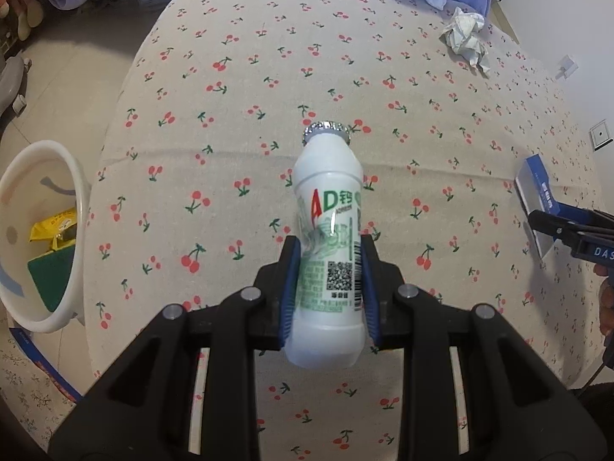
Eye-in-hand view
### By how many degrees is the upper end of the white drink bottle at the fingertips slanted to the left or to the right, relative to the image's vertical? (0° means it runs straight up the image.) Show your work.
Ends: upper [326, 122]; lower [329, 368]
Result: To the left by 1 degree

